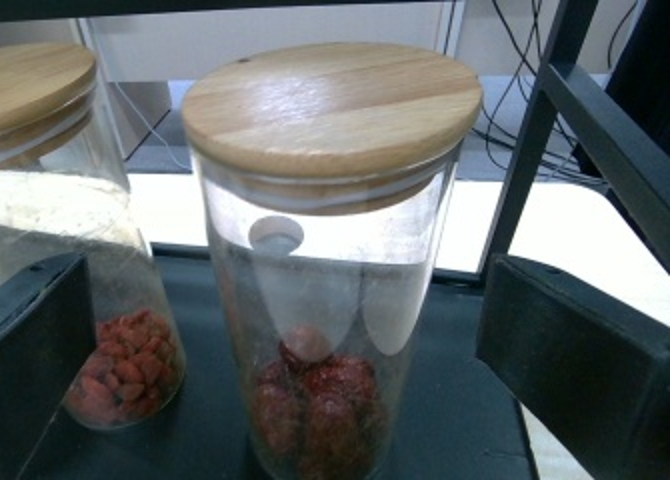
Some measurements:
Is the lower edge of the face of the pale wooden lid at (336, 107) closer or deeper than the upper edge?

closer

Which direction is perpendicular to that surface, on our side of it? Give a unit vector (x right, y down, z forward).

x=0.02, y=-0.76, z=-0.65

